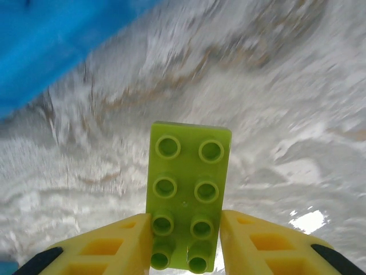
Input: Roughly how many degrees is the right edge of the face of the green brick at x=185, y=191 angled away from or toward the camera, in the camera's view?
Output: 5° toward
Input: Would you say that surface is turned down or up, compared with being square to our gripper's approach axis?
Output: up
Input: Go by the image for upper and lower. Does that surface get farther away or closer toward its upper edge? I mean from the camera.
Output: closer
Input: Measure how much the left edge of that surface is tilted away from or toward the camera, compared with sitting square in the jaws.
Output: 5° away
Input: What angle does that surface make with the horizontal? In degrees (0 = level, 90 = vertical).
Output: 7°
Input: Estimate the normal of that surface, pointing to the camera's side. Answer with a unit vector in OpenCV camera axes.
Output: [-0.10, 0.13, -0.99]
